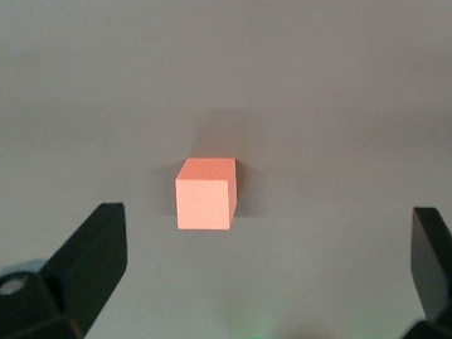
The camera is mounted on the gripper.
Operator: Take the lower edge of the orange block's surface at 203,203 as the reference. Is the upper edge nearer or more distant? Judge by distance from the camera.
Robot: nearer
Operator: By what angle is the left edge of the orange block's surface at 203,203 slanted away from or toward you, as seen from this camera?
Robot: 10° away from me
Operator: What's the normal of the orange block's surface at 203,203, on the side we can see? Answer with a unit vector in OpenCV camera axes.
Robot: (-0.11, 0.38, -0.92)
